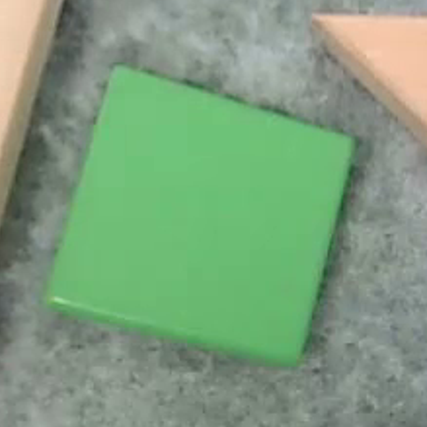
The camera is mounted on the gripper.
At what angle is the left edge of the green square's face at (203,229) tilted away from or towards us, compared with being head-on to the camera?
Away from us by 1 degree.
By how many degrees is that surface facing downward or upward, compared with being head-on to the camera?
Upward by 12 degrees.
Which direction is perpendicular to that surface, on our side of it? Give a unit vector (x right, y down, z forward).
(0.00, -0.22, -0.98)
